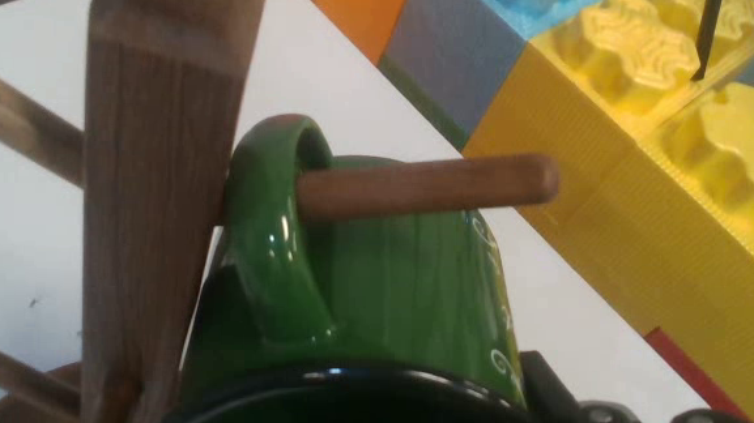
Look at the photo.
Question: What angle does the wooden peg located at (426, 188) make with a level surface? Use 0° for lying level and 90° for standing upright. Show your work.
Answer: Ends: left (297, 197); right (559, 178)
Axis, right to left (right, down, forward): (-0.99, 0.07, 0.15)
Up: (0.31, -0.59, -0.75)
Result: 27°.

